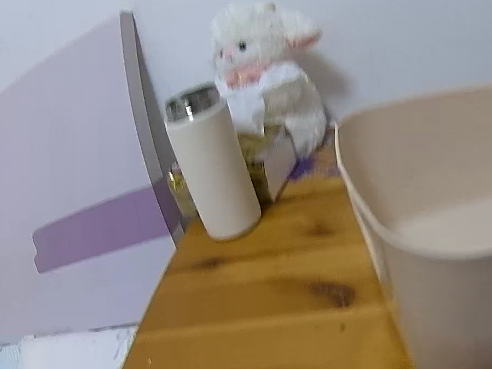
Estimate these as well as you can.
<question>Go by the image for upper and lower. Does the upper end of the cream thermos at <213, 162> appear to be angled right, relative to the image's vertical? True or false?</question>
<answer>false</answer>
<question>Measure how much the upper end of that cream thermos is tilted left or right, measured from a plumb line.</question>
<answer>right by 2 degrees</answer>
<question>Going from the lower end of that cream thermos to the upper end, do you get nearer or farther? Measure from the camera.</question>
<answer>nearer</answer>
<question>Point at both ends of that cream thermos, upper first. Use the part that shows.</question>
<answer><191, 88> and <238, 236></answer>
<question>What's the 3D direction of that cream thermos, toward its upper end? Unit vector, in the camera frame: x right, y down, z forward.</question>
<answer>[-0.30, -0.87, -0.39]</answer>
